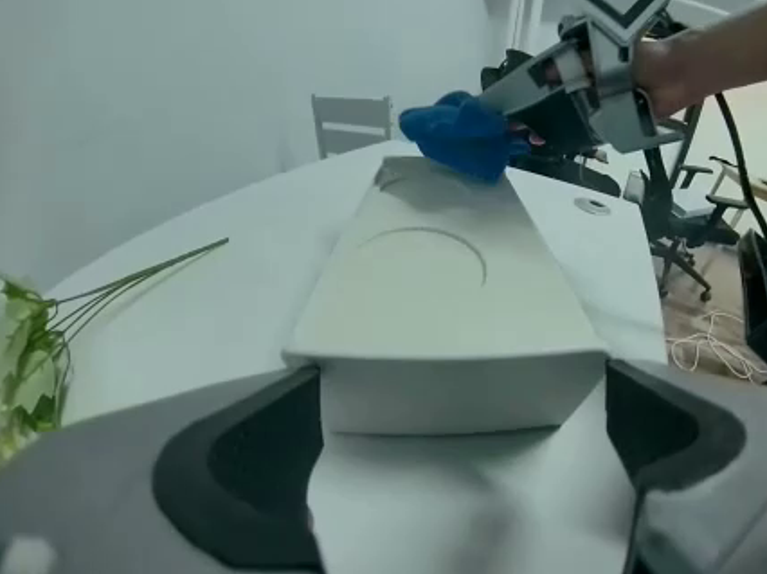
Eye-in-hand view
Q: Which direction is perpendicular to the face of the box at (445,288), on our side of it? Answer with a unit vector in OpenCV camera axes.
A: [-0.09, -0.72, -0.68]
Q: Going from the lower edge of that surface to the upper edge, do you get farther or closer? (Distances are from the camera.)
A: Farther.
